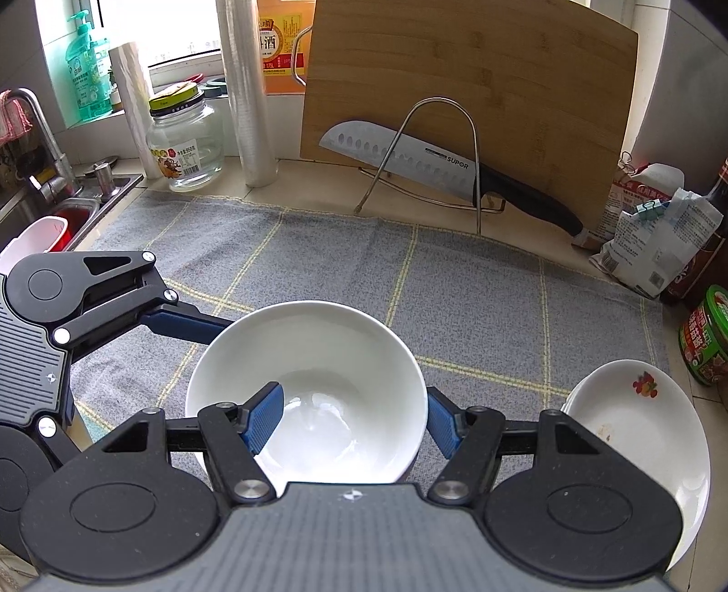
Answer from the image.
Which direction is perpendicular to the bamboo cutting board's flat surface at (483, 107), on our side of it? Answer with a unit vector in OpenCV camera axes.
x=-0.26, y=0.48, z=-0.84
